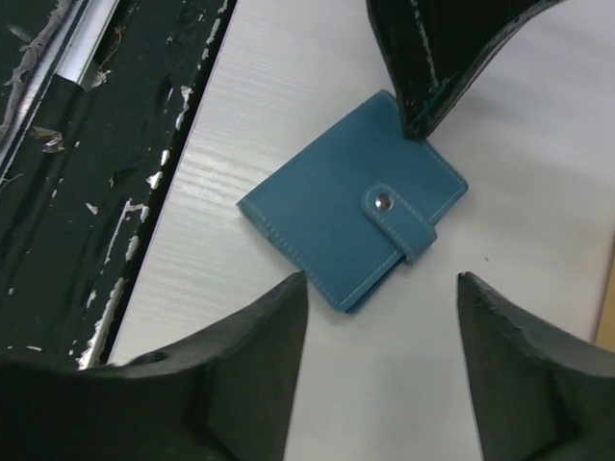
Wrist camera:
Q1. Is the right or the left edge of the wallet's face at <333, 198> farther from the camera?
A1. right

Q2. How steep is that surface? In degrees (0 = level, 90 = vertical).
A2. 2°

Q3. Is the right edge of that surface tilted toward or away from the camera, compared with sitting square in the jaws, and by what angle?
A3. away by 18°

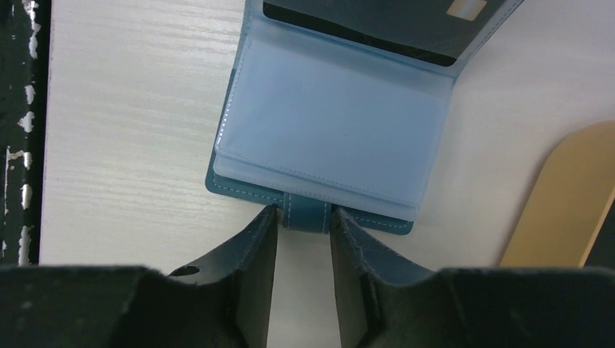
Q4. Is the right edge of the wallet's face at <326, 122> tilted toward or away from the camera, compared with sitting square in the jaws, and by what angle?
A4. away by 6°

